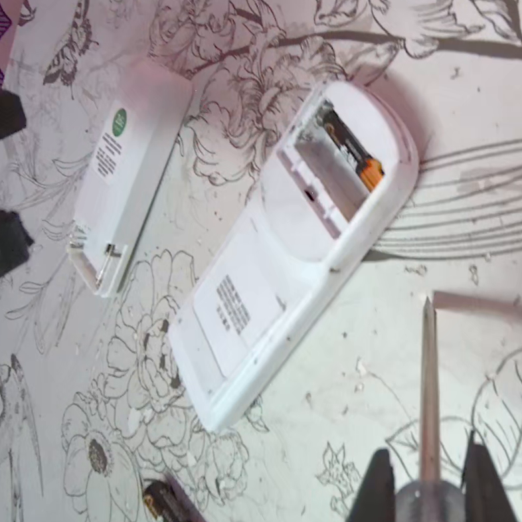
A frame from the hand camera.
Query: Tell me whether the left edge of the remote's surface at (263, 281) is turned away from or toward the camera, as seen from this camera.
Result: away from the camera
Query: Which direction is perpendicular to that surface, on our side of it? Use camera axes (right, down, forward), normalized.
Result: x=-0.79, y=-0.06, z=-0.61
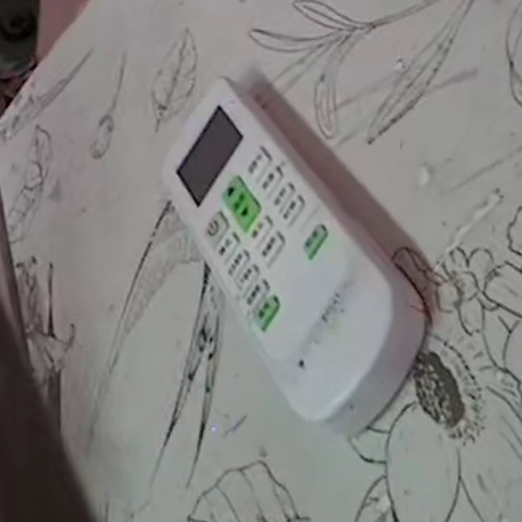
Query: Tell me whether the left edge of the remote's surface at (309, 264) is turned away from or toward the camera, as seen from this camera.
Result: away from the camera
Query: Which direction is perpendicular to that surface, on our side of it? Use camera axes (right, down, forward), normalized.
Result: x=-0.72, y=-0.34, z=-0.61
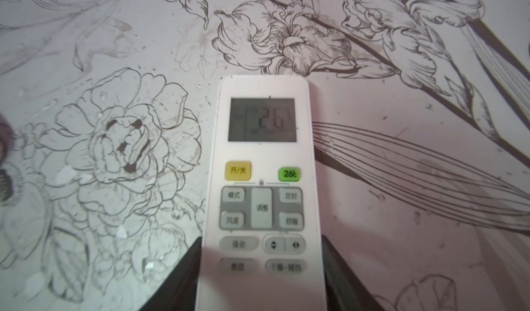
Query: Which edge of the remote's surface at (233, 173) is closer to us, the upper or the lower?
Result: the lower edge
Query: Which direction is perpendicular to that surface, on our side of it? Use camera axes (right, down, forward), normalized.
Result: x=0.01, y=-0.27, z=-0.96
